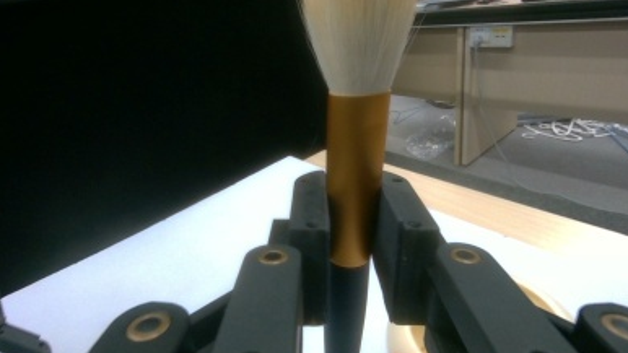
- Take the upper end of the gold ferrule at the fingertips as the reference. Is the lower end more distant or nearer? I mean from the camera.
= More distant.
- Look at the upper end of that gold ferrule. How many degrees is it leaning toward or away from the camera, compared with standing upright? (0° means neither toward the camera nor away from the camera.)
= 11 degrees away from the camera.
